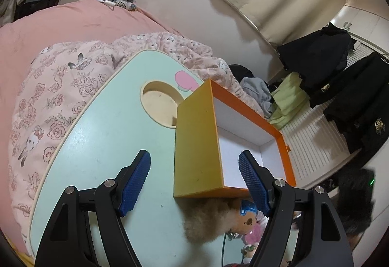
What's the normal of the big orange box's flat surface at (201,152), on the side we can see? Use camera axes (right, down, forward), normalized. (-0.77, -0.30, -0.56)
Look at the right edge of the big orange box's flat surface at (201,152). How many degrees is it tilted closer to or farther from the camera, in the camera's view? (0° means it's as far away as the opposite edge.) Closer by 50 deg.
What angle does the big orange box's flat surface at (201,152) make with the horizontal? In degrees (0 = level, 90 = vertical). 89 deg.
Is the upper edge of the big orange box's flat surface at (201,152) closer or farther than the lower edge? Farther.
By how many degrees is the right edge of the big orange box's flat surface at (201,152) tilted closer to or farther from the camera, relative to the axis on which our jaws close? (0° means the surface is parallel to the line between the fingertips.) Closer by 52 deg.
